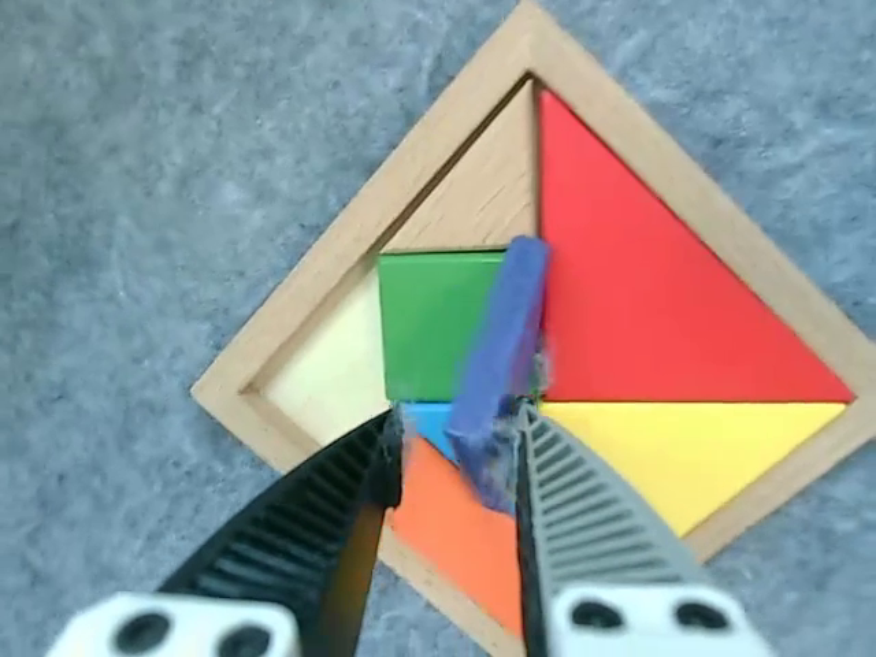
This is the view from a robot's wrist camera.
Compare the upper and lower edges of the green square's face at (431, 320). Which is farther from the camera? the lower edge
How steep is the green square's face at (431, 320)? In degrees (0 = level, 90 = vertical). 2 degrees
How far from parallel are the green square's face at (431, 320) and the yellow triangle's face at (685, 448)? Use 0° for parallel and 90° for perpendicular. 2 degrees
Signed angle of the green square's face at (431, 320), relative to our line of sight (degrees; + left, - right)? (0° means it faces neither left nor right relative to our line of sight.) 9
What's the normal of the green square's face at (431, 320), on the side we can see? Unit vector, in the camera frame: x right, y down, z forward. [-0.14, 0.25, -0.96]
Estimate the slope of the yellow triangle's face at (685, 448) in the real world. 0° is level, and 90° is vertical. 1 degree
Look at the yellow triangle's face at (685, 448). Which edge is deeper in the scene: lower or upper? the lower edge
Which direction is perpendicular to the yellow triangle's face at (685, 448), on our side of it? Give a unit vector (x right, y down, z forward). [-0.10, 0.25, -0.96]
